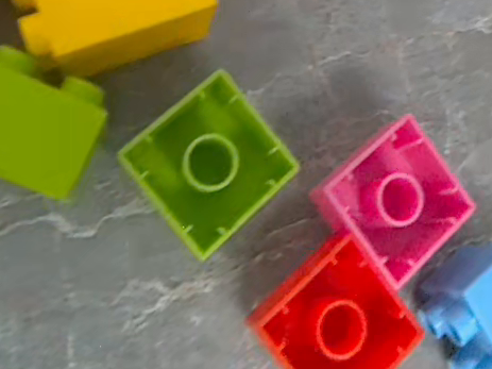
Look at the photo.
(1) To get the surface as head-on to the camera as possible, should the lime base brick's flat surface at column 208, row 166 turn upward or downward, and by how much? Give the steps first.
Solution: Normal (right, down, forward): (0.19, -0.11, -0.98)
Result: turn it 8° down
